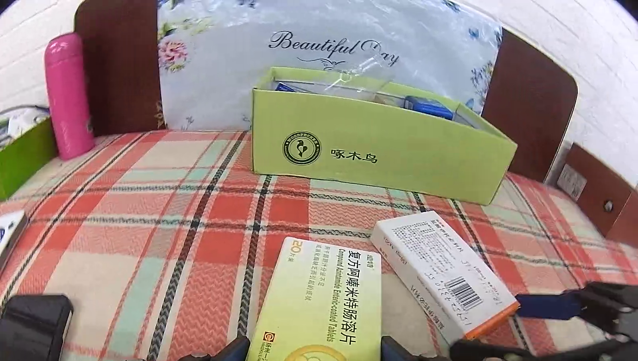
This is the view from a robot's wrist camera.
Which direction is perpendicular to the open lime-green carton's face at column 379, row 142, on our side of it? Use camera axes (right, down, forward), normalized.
x=0.03, y=0.51, z=-0.86
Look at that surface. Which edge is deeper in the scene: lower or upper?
the lower edge
